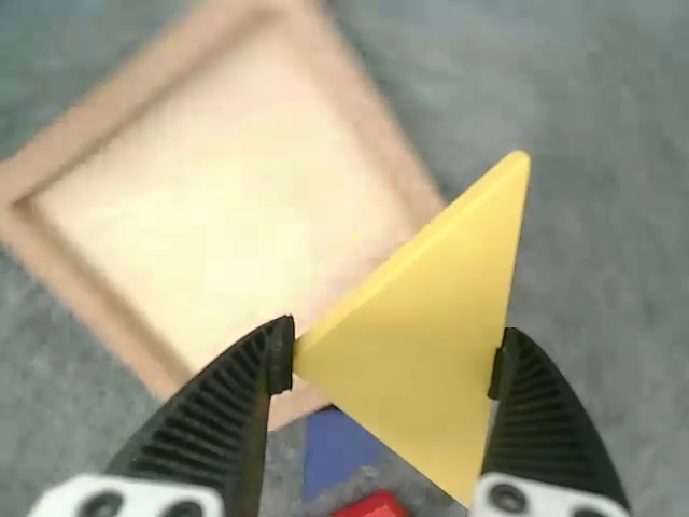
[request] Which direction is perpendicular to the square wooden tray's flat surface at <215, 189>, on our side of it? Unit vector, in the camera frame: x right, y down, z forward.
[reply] x=0.02, y=0.37, z=-0.93
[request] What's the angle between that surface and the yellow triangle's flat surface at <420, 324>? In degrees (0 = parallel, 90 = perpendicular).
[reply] 6°.
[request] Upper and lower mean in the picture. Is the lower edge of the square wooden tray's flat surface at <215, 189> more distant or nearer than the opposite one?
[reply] More distant.
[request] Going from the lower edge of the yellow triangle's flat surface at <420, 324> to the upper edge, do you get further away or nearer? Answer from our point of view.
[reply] Nearer.
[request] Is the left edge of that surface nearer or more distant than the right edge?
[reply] Nearer.
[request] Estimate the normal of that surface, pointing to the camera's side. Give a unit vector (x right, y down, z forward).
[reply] x=0.08, y=0.44, z=-0.89
